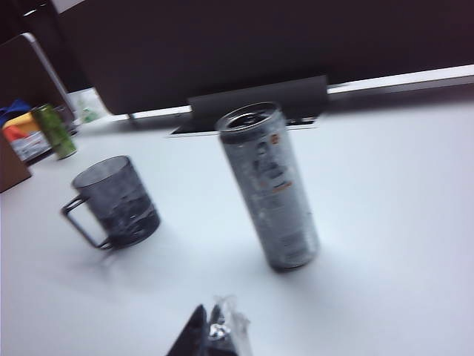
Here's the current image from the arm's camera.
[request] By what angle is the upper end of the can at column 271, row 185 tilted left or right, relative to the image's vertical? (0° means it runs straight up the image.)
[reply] Left by 17°
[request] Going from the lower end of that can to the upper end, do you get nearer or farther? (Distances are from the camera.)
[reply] Nearer
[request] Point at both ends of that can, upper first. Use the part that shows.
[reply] column 247, row 105 and column 297, row 266
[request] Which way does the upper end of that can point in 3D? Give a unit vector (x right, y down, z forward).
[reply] x=-0.31, y=-0.84, z=-0.45
